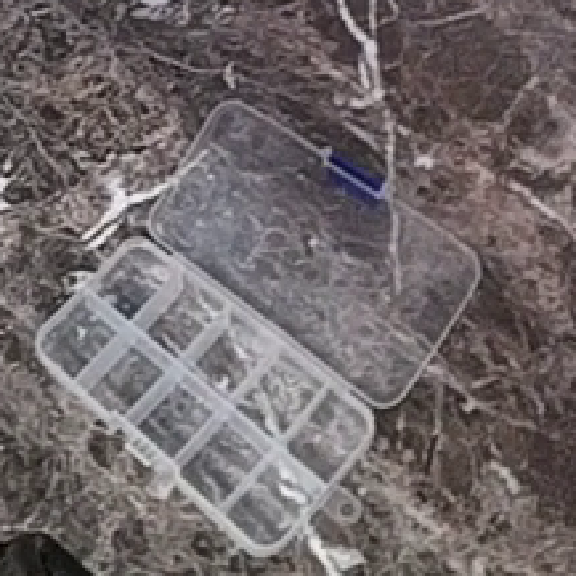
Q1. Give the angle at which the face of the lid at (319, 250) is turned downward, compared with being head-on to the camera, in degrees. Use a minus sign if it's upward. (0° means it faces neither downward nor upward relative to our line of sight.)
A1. -29

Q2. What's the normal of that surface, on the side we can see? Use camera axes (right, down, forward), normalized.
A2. [0.06, -0.45, -0.89]

